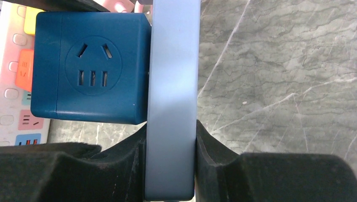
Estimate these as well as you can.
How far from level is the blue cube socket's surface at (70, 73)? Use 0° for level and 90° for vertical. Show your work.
Normal (right, down, forward): [-0.07, -0.01, -1.00]
Up: [-0.44, -0.05, -0.90]
Result: 22 deg.

